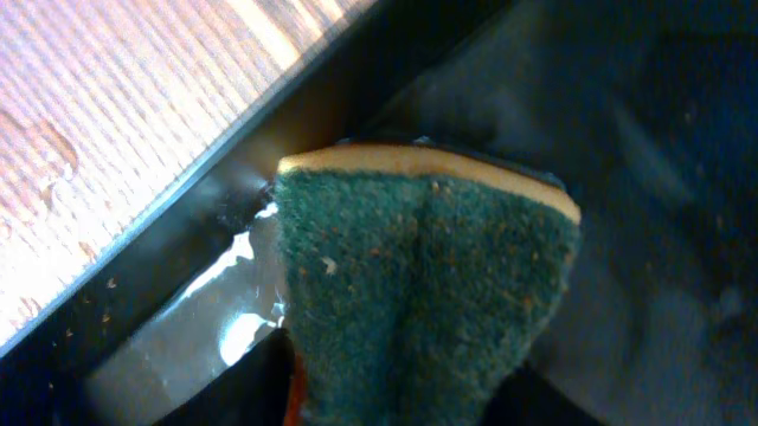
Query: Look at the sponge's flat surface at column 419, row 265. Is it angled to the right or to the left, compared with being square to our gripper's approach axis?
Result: Left
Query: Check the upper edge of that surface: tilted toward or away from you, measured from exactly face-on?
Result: Toward
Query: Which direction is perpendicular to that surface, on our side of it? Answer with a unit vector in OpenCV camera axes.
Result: x=-0.16, y=0.19, z=-0.97
